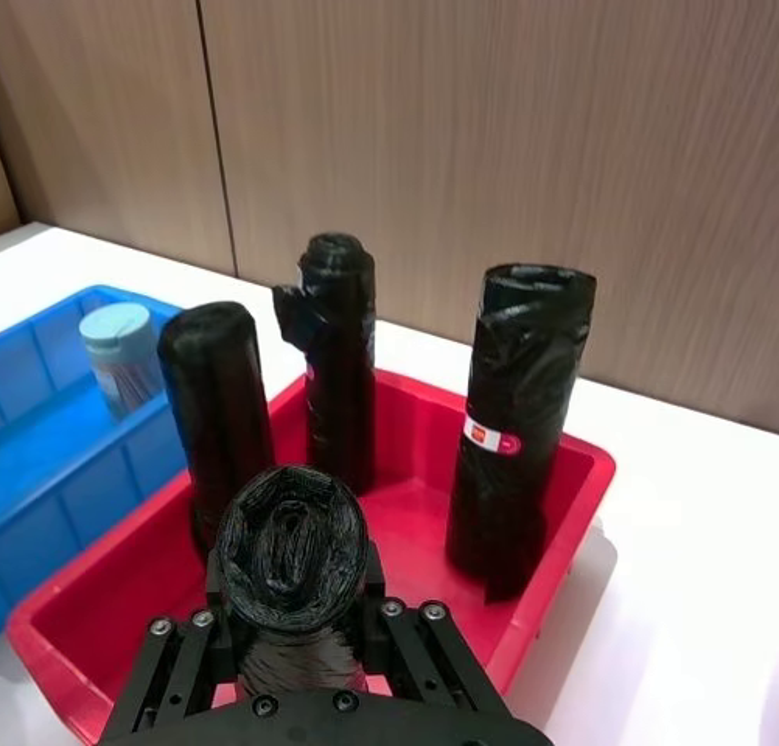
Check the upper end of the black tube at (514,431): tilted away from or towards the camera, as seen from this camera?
towards the camera
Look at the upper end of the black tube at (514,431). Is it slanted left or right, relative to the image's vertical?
right
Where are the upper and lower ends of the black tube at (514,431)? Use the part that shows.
(545,266) and (481,598)
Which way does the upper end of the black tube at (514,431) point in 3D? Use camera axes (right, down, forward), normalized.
(0.06, -0.88, -0.47)
